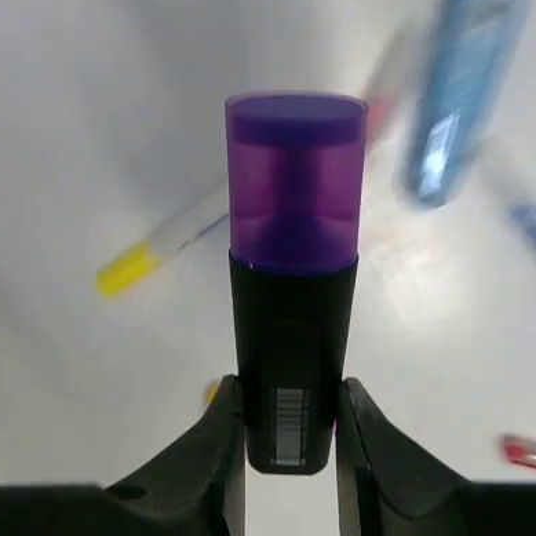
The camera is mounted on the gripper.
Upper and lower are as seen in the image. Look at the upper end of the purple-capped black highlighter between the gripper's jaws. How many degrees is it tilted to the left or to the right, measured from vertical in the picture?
to the right by 3 degrees
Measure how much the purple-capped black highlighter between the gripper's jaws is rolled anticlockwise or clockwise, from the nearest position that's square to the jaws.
clockwise by 3 degrees
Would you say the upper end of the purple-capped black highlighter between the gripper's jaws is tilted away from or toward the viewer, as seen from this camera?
toward the viewer
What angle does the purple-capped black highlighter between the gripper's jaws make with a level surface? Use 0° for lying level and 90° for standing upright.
12 degrees
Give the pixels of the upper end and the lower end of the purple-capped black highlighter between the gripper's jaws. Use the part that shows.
(300, 93) and (283, 472)
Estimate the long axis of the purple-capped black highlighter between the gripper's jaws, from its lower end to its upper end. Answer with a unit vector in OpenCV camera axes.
(0.02, -0.86, -0.51)
